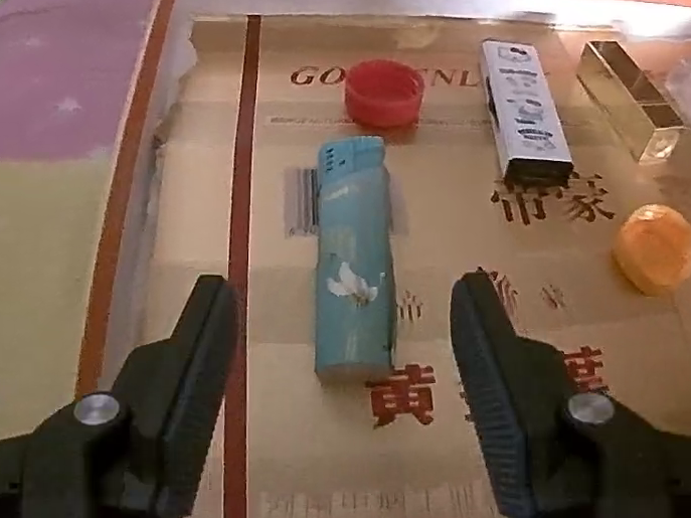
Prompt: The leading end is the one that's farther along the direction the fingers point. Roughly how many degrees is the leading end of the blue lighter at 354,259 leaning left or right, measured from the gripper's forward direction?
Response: 0 degrees

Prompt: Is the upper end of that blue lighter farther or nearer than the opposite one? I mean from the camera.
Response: Farther

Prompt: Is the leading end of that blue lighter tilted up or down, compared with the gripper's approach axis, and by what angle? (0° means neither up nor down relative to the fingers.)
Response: 35 degrees up

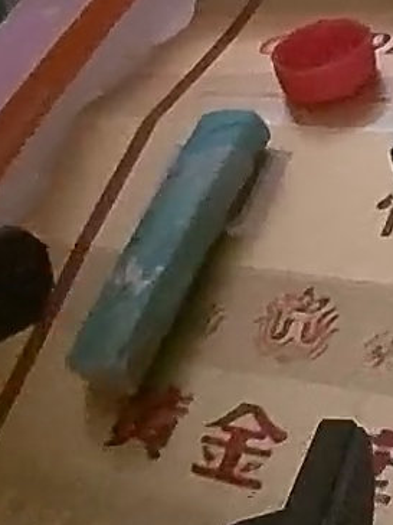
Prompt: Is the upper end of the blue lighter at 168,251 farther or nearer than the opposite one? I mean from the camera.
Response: Farther

